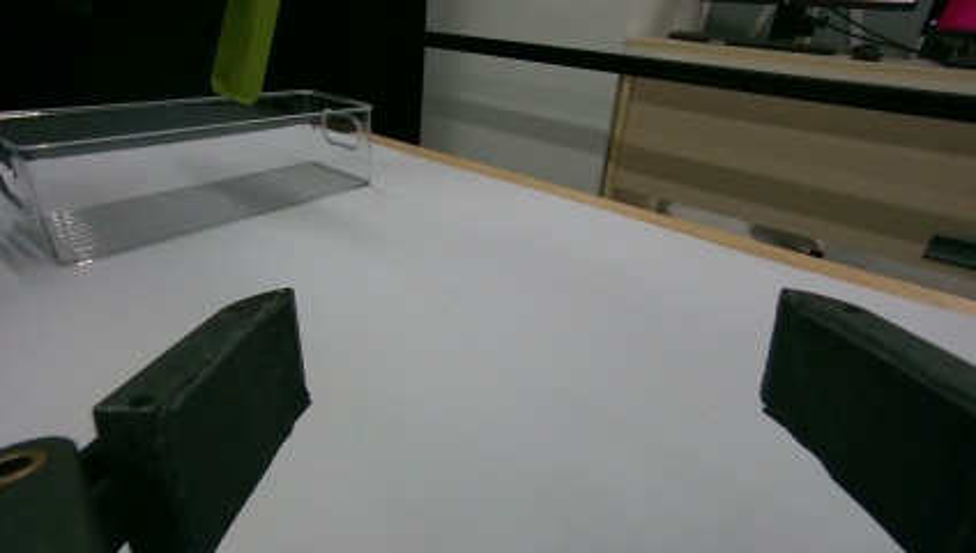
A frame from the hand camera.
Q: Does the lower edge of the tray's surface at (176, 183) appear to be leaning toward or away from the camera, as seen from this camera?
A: Away
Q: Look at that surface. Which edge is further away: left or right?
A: Right
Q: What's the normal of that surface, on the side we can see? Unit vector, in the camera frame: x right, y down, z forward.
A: x=0.81, y=0.37, z=-0.46
